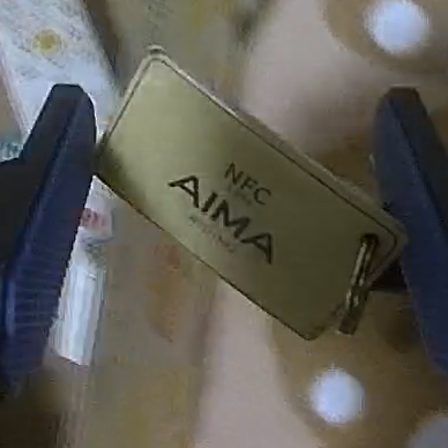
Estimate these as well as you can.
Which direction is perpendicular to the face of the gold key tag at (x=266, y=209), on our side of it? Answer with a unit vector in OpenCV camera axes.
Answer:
[-0.27, 0.21, -0.94]
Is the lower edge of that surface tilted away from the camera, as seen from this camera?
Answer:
Yes
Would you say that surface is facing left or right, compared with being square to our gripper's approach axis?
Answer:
Left
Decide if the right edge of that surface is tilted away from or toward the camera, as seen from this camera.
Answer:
Toward
